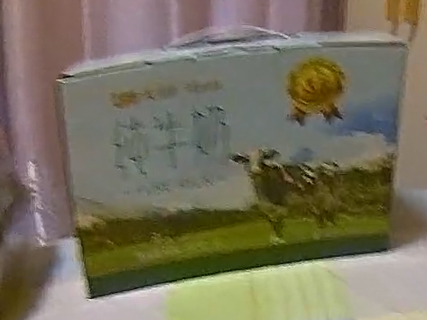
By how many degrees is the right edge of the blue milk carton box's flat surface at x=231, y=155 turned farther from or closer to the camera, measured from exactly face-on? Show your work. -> Normal (right, down, forward): (0.07, 0.25, -0.97)
Result: 5 deg farther
